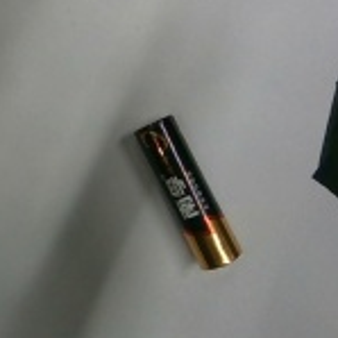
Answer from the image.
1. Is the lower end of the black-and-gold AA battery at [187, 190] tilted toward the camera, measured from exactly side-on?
nope
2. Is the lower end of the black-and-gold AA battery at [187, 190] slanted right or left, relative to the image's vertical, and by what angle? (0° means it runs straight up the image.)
right by 27°
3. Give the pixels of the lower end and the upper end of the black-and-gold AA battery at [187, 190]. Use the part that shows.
[224, 264] and [152, 123]
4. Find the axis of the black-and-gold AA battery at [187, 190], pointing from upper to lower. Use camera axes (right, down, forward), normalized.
x=0.44, y=0.89, z=0.12
